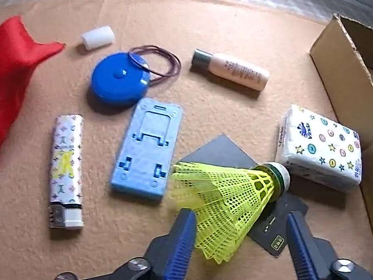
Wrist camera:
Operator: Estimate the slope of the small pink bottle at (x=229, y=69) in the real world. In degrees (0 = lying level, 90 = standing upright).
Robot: 3 degrees
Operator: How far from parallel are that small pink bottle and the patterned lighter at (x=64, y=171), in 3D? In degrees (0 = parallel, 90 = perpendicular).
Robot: 61 degrees
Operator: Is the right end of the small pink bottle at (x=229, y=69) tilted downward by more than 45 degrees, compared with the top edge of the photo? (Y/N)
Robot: N
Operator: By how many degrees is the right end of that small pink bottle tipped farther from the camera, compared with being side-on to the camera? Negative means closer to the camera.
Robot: -2
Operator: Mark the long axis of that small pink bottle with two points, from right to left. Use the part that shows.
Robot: (x=266, y=84) and (x=192, y=56)
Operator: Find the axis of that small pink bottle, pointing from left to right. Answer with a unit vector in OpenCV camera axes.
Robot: [0.94, 0.34, -0.10]
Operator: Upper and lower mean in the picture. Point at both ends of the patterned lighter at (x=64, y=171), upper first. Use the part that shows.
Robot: (x=68, y=113) and (x=66, y=230)
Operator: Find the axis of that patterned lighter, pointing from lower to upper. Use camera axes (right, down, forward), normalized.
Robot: [-0.15, -0.88, 0.45]
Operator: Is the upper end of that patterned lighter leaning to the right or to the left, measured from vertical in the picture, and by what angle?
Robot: right by 1 degree
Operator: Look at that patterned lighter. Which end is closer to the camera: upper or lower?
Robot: lower
